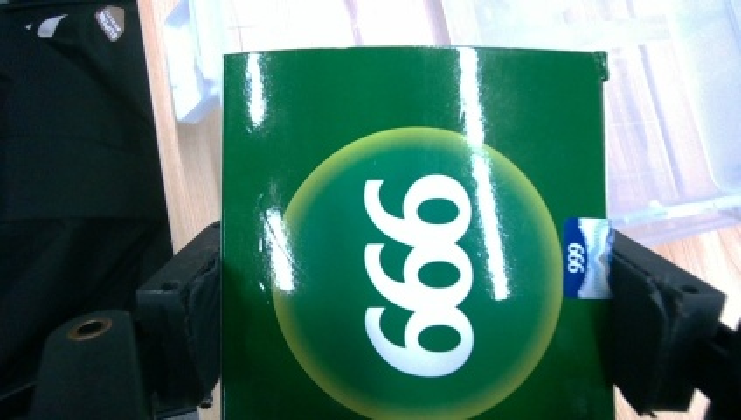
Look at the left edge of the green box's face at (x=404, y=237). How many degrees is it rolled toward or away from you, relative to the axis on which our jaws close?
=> 0°
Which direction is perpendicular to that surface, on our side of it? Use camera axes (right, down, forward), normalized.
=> [0.02, 0.00, -1.00]
